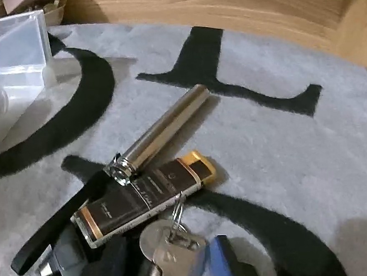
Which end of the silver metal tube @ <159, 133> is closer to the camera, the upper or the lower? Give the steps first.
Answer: Ends: upper <205, 87>; lower <115, 180>
Axis, lower to upper (right, down, forward): [0.50, -0.58, 0.64]
Result: Lower
